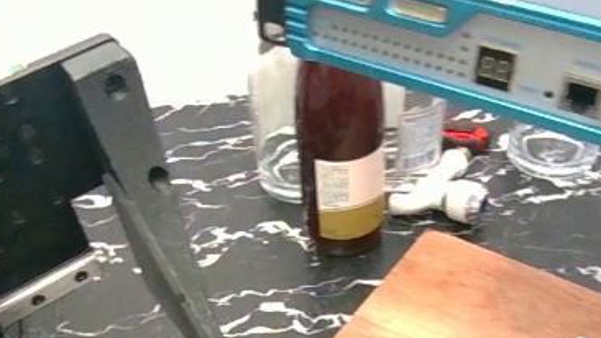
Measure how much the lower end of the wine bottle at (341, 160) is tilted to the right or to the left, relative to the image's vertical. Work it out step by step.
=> Ends: lower (348, 254); upper (334, 58)
Result: 4 deg to the right
